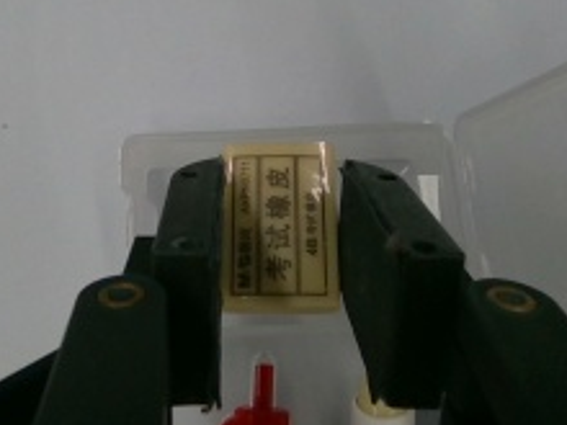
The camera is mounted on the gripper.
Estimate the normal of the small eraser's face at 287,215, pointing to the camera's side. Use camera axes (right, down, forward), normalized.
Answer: [0.00, -0.17, -0.99]
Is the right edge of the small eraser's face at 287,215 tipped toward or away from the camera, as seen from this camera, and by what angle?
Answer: 0 degrees
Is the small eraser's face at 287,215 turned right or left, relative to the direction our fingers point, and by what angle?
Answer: left by 7 degrees
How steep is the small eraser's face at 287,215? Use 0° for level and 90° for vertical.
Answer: 5 degrees
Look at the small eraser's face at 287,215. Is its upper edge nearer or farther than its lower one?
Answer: farther
